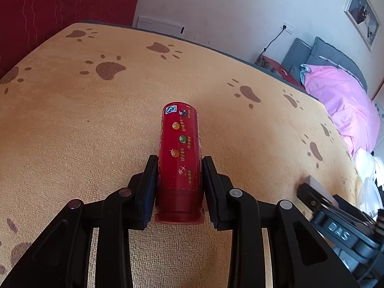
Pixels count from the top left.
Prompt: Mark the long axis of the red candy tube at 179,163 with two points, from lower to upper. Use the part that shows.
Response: 179,224 and 180,101

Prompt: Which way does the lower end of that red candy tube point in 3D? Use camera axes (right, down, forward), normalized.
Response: (0.03, 0.87, -0.49)

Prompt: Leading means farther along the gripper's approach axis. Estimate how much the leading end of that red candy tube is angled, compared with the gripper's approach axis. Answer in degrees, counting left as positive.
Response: -1

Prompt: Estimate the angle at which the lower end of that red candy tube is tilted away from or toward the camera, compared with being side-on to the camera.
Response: Toward by 26°.

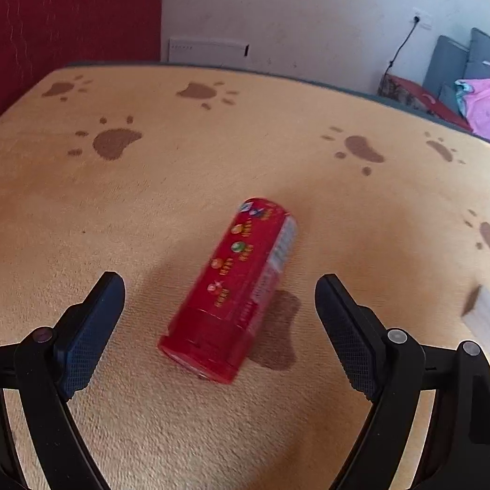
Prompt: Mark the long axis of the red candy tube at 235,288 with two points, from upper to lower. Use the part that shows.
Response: 279,205 and 188,370

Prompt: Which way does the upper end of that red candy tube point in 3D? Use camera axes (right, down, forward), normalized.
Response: (0.40, -0.71, 0.58)

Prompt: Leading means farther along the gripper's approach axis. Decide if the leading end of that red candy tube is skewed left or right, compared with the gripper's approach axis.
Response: Right.

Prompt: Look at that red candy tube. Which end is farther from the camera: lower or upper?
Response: Upper.

